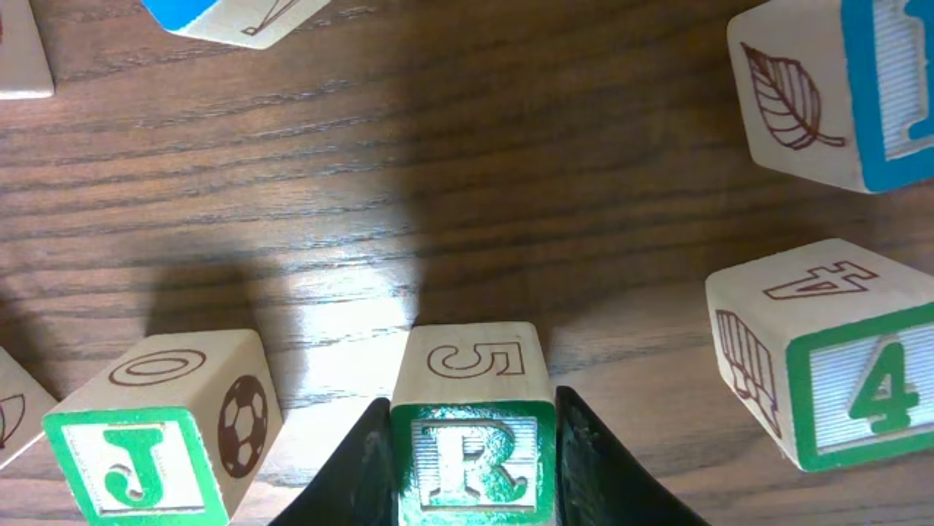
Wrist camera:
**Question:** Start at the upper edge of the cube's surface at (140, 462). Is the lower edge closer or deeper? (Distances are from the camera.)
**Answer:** Deeper.

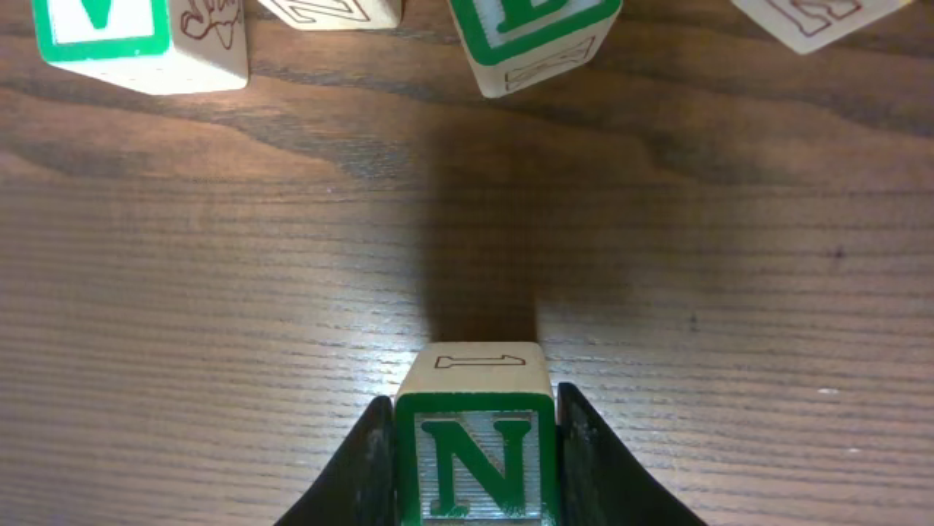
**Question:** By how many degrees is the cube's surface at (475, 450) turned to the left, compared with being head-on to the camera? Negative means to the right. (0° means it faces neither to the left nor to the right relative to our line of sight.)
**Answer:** 2

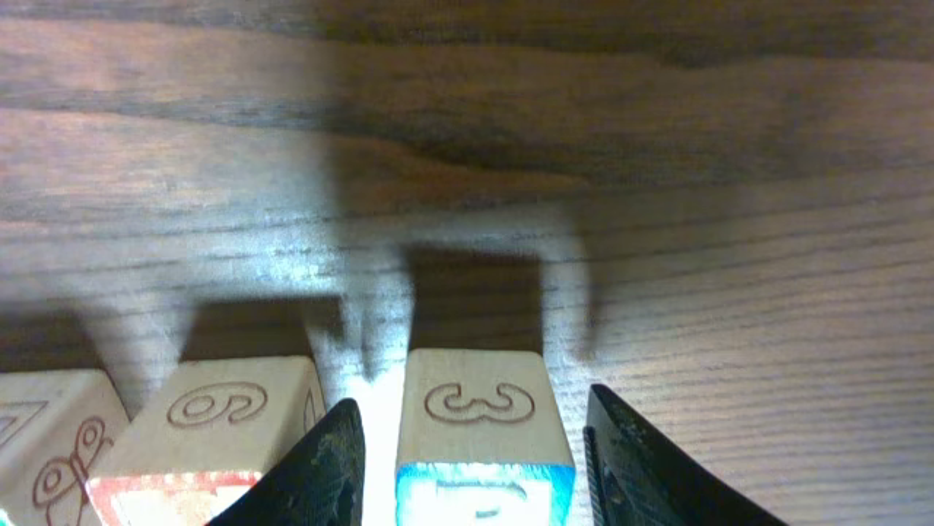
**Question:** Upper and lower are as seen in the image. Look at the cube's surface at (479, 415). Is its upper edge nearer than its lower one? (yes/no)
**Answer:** No.

